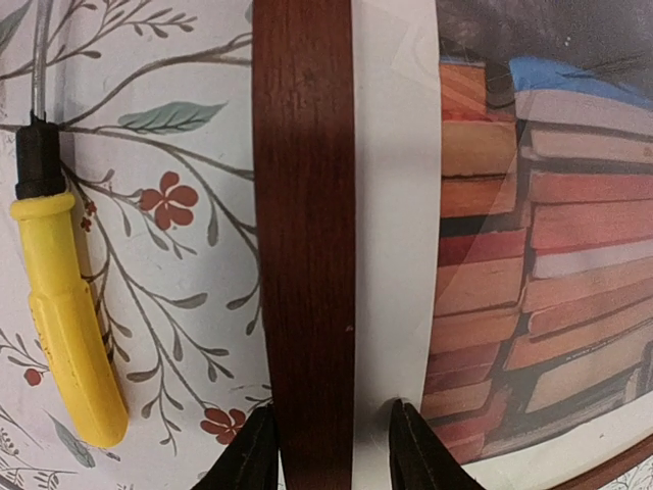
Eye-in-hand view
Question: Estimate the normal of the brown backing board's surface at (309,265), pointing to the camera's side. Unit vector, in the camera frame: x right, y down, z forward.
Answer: (0.11, 0.23, -0.97)

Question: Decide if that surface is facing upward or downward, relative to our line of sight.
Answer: down

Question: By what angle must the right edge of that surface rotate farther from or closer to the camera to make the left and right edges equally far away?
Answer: turn it 4° closer to the camera

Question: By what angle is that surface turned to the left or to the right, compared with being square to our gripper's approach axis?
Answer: 7° right

